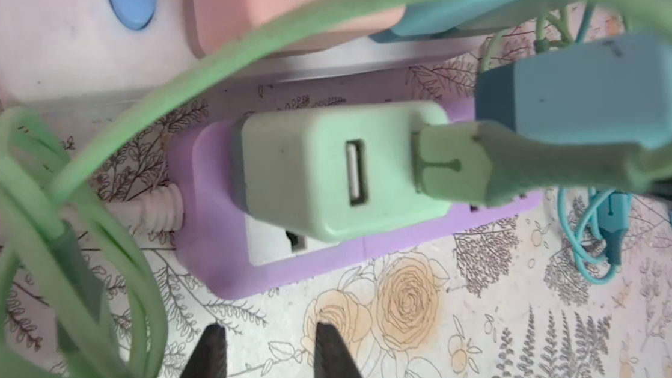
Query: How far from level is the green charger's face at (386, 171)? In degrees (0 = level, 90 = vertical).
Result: 7°
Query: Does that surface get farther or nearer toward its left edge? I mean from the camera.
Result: Nearer
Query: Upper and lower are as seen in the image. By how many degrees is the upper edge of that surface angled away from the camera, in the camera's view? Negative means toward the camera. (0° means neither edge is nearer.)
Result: -4
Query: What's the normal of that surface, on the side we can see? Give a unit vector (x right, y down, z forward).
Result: (0.46, 0.10, -0.88)
